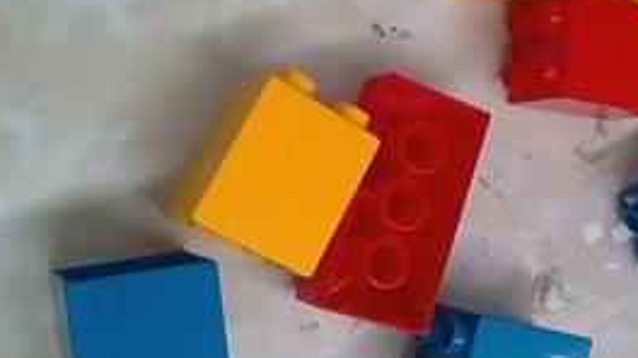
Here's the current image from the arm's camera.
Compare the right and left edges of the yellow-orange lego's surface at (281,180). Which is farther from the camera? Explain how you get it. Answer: Normal (right, down, forward): x=0.32, y=0.00, z=-0.95
Result: Right
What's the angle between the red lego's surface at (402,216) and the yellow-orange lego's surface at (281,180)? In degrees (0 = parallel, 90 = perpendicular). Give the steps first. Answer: Normal (right, down, forward): x=0.28, y=-0.02, z=-0.96
Other normal: x=0.32, y=0.00, z=-0.95
Result: 3°
